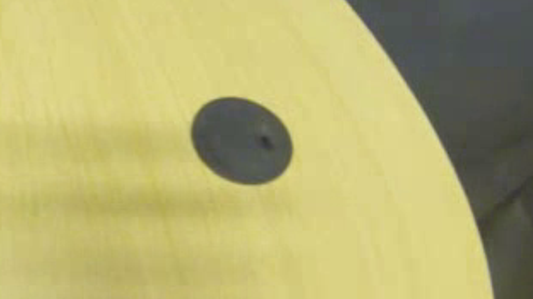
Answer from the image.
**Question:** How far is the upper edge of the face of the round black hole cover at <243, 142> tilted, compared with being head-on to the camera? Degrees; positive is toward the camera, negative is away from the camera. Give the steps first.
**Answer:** Normal (right, down, forward): x=0.37, y=-0.59, z=-0.72
Result: -39

